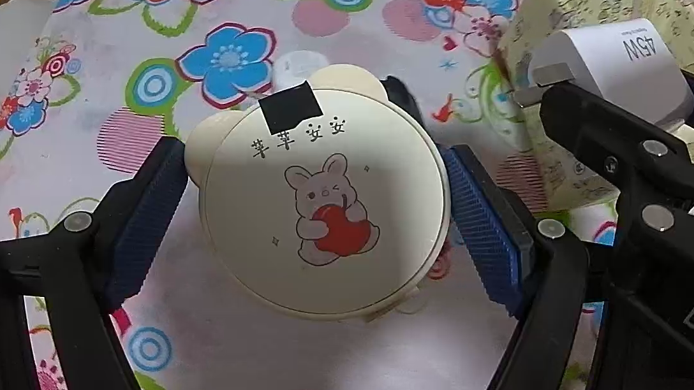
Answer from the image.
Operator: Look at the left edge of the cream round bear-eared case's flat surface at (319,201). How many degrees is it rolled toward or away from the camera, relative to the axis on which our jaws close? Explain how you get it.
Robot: Normal (right, down, forward): [0.08, -0.25, -0.96]
Line between the fingertips: [0.99, -0.02, 0.10]
Result: Away from the camera by 1 degree
